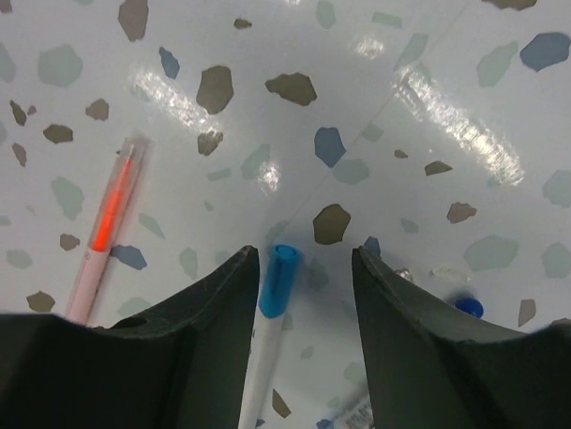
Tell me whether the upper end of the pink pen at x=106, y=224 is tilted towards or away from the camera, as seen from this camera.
towards the camera
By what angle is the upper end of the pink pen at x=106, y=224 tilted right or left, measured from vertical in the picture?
right by 20°
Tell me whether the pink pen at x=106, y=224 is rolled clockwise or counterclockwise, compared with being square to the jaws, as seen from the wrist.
clockwise
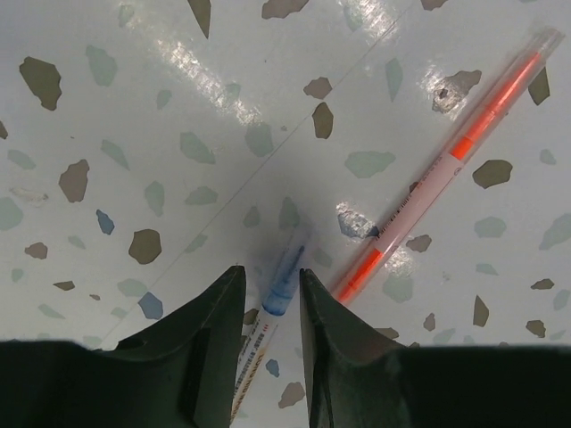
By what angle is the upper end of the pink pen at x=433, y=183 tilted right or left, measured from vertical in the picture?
right by 39°
